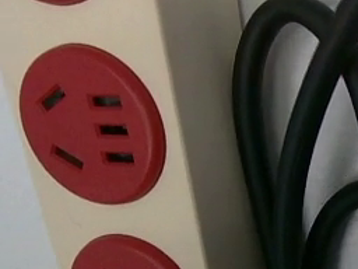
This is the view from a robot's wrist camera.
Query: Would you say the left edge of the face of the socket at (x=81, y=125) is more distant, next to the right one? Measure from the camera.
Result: yes
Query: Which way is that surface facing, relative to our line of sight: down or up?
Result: down
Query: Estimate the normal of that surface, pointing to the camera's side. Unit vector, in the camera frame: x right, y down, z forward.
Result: x=-0.62, y=0.24, z=-0.75
